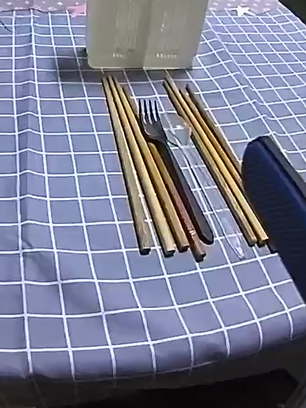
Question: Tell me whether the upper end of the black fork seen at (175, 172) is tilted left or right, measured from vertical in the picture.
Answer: left

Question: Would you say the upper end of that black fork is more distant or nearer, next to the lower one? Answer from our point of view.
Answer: more distant

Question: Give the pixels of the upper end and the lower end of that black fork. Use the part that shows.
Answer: (139, 101) and (210, 243)

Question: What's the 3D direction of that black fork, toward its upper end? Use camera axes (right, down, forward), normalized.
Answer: [-0.34, -0.79, 0.51]

